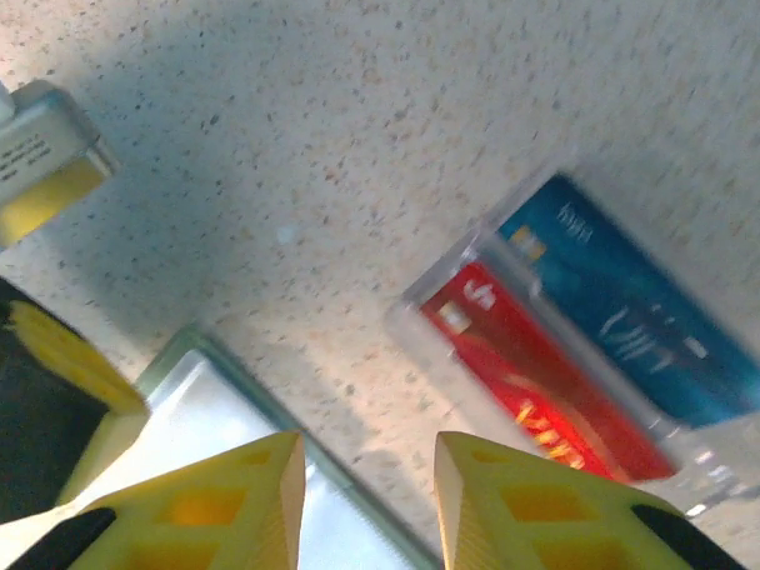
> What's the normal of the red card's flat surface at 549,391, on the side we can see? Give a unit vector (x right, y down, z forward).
x=-0.63, y=0.49, z=-0.61
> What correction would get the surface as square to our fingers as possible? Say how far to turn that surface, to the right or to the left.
turn it to the right by 41°
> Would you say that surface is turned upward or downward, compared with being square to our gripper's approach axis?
downward
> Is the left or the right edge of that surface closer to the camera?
the right edge
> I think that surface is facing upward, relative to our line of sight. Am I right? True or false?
false
